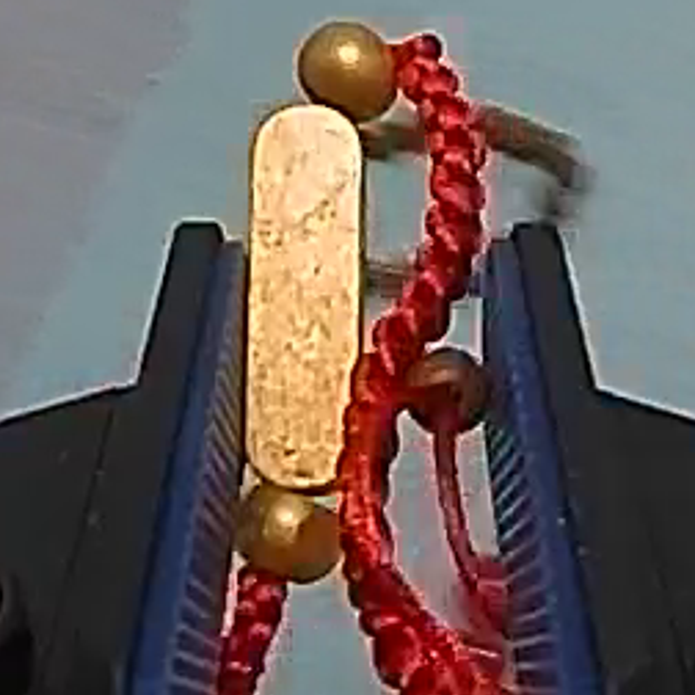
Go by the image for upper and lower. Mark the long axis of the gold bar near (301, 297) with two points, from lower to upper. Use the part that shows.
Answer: (296, 491) and (307, 103)
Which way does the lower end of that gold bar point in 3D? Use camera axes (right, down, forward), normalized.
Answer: (-0.02, 0.94, -0.33)
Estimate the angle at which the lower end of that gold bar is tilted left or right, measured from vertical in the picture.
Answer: left by 2 deg
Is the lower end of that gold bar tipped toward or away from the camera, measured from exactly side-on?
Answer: toward
